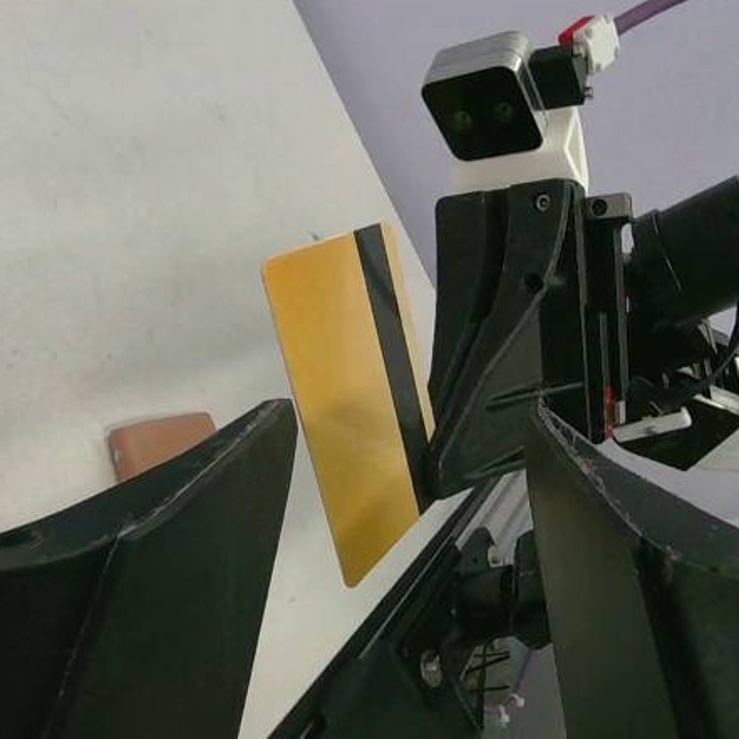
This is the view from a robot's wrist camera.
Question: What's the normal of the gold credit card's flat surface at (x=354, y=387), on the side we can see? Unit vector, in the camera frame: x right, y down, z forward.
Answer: (0.76, -0.02, -0.65)

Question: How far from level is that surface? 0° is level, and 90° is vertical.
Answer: 19 deg

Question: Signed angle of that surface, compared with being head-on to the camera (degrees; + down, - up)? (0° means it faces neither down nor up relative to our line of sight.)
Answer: 0

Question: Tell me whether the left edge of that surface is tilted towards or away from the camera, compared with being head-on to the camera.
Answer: towards the camera

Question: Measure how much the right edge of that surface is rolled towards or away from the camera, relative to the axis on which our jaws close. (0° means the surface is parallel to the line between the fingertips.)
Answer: 56 deg away from the camera

